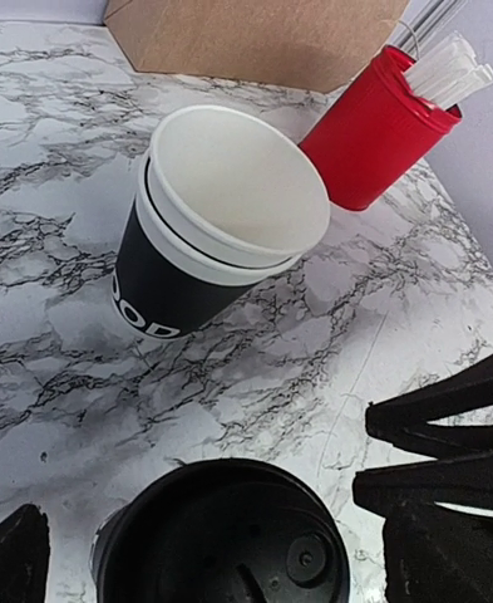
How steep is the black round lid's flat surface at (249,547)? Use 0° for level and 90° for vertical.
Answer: 1 degree
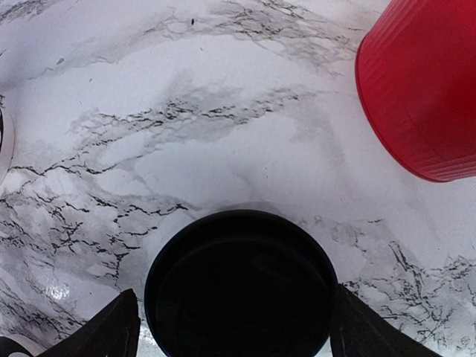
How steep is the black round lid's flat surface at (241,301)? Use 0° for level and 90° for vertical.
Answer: 2 degrees
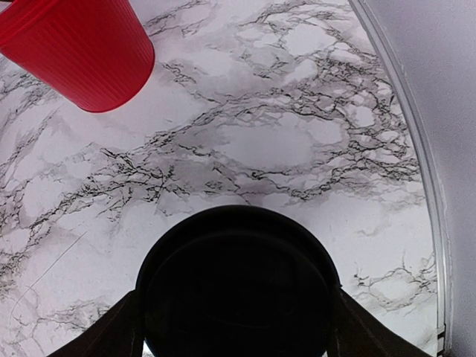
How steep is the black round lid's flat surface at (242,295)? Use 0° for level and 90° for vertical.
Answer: 3 degrees
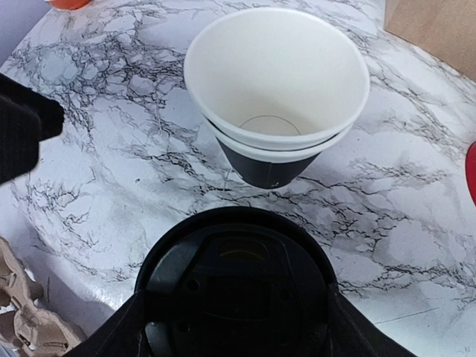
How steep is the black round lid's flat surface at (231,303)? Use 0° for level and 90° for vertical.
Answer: 5 degrees
